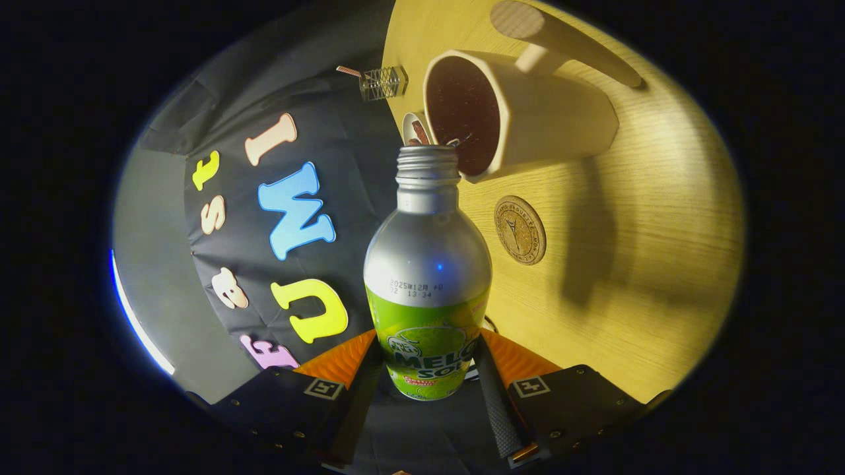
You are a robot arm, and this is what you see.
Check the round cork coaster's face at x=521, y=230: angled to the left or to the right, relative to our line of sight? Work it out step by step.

Normal (right, down, forward): (-0.92, 0.34, -0.17)
Result: left

